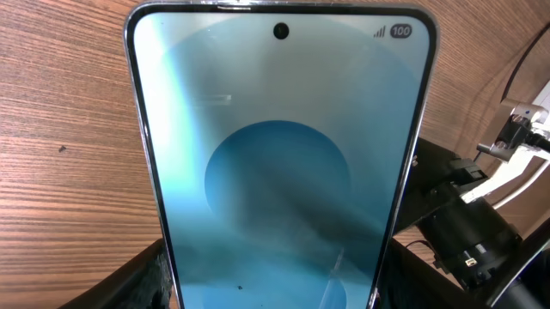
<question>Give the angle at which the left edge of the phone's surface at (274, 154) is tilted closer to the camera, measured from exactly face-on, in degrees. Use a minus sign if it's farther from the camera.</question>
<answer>0</answer>
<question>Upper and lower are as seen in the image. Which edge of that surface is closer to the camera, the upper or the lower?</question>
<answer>Upper.</answer>
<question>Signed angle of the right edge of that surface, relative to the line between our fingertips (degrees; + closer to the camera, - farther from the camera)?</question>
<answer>-1</answer>
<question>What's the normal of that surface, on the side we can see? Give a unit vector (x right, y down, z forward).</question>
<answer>[0.01, 0.40, -0.92]</answer>
